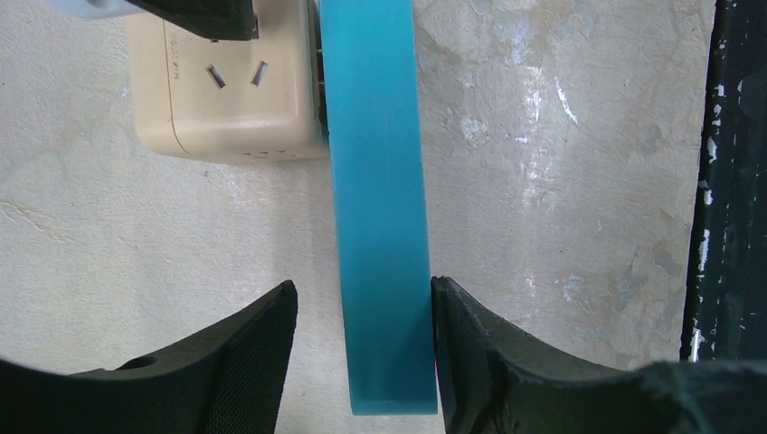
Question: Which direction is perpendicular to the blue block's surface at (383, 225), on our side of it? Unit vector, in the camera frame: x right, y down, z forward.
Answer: [0.03, 0.05, -1.00]

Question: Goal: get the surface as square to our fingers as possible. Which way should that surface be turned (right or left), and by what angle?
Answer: Turn it left by 2°

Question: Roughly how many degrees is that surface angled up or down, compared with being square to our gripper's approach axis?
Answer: Up by 45°

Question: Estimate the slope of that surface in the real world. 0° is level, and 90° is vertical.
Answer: 4°

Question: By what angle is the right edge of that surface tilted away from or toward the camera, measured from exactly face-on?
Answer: Away from the camera by 1°

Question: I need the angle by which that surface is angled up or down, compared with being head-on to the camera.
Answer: Down by 4°

